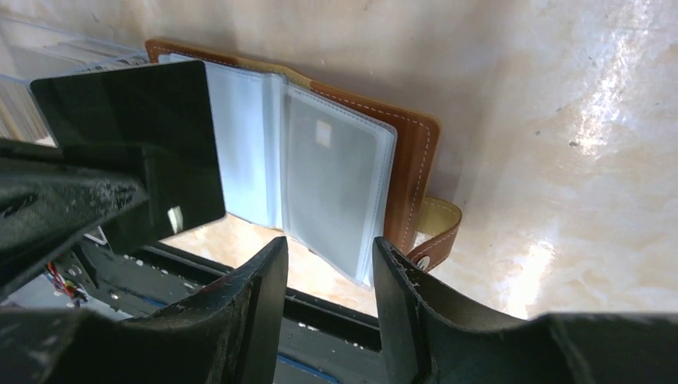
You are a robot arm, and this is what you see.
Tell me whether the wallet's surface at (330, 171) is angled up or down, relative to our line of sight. Down.
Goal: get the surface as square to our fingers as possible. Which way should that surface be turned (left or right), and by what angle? Turn it right by 42 degrees.
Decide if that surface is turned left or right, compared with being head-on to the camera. Left.
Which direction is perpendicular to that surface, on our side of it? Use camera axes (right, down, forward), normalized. x=-0.65, y=0.41, z=-0.64
